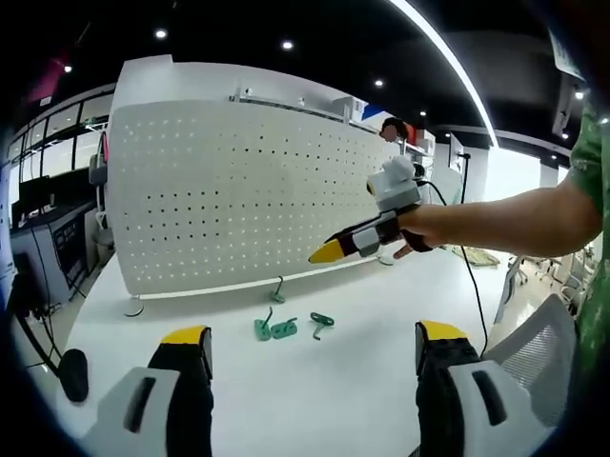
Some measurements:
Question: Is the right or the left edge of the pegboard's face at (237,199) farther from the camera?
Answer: the right edge

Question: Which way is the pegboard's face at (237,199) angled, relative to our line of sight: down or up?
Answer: down

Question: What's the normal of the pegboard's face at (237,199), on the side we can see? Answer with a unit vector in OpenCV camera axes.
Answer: [0.49, 0.29, -0.82]

